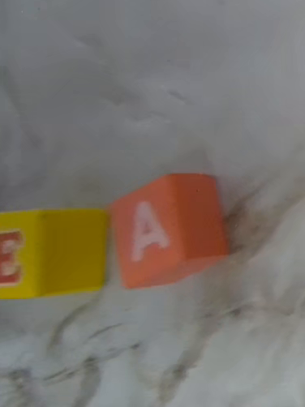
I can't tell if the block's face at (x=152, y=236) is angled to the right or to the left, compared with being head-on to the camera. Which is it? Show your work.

Normal (right, down, forward): (-0.84, -0.03, -0.55)
Result: Left

